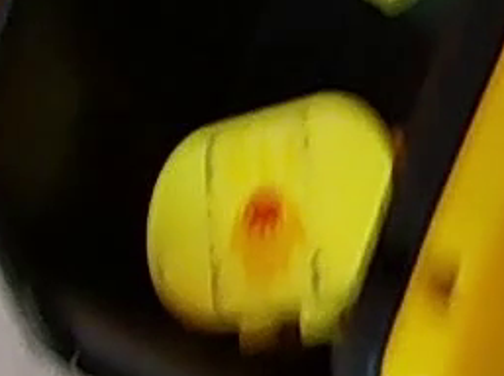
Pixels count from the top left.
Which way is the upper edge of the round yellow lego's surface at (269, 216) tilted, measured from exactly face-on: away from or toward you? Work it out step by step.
Normal (right, down, forward): (-0.59, -0.16, -0.79)
Result: Away from me.
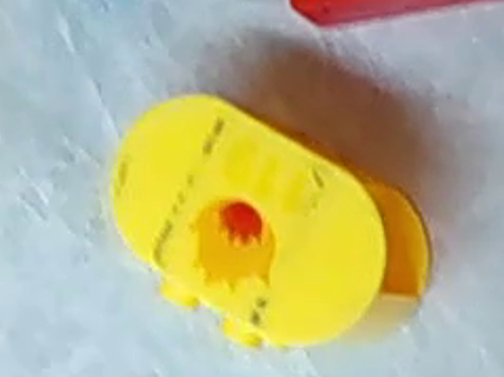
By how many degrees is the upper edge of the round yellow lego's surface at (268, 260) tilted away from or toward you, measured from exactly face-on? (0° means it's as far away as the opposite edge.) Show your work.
Normal (right, down, forward): (-0.39, -0.10, -0.92)
Result: Away from me by 3 degrees.
